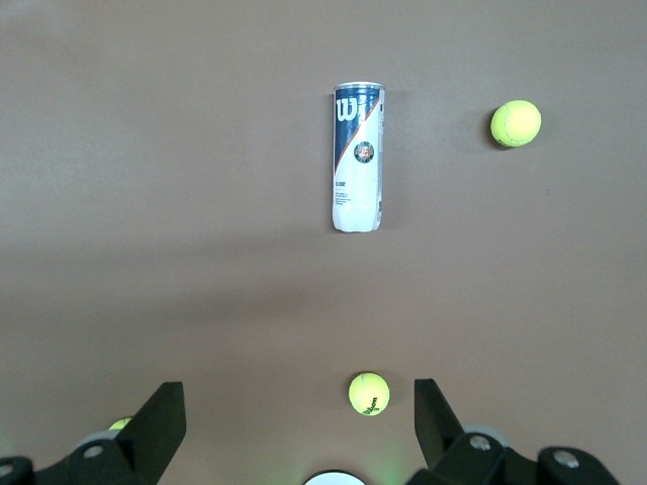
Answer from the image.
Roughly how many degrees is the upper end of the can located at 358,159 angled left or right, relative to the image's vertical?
right by 2°

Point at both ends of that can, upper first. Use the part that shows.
360,82 and 356,232

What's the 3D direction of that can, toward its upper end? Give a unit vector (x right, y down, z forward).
[0.02, -0.99, -0.17]

